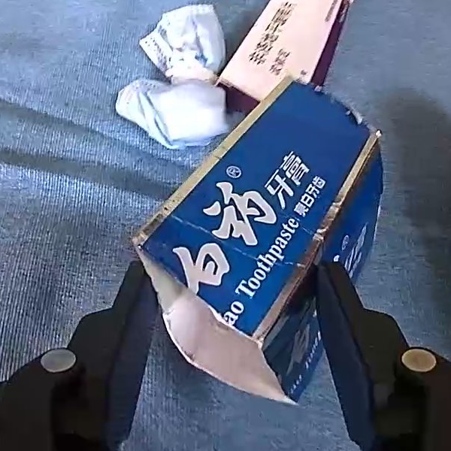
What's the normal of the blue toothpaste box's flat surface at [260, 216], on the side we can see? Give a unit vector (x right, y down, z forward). x=0.23, y=-0.44, z=-0.87
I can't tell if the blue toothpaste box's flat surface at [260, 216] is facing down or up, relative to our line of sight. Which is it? up
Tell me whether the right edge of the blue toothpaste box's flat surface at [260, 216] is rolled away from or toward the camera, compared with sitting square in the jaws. away
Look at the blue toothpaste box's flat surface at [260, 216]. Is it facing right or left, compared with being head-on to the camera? right
